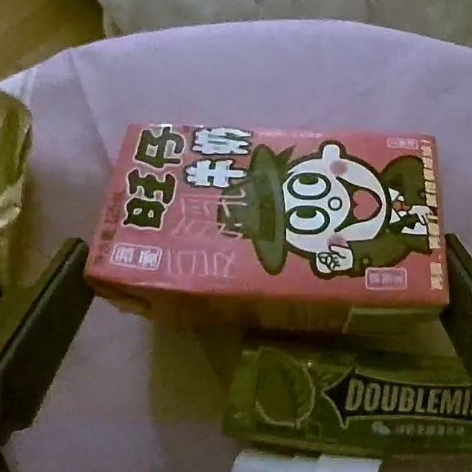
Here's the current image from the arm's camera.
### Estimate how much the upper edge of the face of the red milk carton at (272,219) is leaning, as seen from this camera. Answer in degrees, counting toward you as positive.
-26

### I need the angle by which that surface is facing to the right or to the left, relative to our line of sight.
Left by 3°

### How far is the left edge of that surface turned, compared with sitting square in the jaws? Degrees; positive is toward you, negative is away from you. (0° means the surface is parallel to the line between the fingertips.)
-5

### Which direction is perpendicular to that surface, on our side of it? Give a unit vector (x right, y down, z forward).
x=-0.11, y=-0.40, z=-0.91

